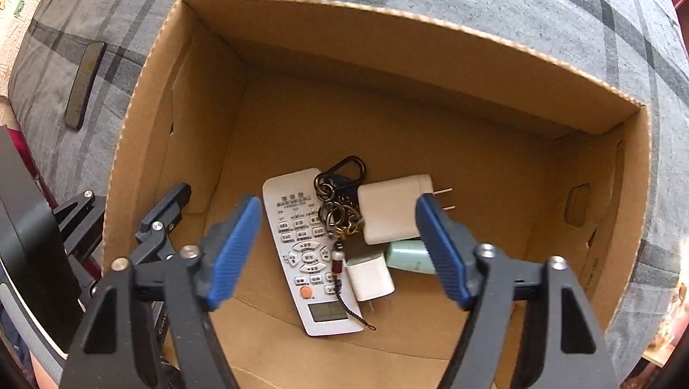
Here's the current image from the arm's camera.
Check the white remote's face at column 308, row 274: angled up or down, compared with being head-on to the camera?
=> down
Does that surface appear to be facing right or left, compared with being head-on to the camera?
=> left
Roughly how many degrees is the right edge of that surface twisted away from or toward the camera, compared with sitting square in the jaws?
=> 6 degrees toward the camera
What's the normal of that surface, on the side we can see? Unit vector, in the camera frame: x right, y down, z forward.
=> (-0.09, 0.12, -0.99)
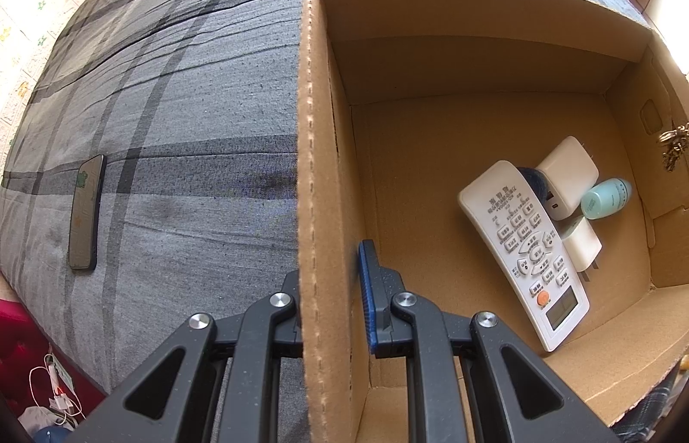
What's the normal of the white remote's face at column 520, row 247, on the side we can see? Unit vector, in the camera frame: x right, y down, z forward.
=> (-0.13, -0.11, -0.99)
